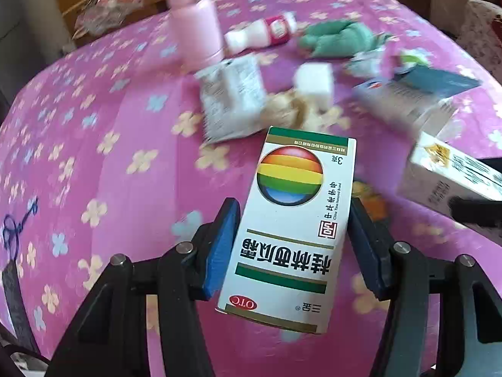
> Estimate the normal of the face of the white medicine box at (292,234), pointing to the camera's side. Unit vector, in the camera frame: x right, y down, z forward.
(-0.14, -0.42, -0.90)
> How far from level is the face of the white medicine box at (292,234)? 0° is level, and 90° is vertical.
3 degrees
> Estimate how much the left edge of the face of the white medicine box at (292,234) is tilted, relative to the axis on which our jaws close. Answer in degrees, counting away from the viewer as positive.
1
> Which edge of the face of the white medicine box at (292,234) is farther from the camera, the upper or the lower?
upper
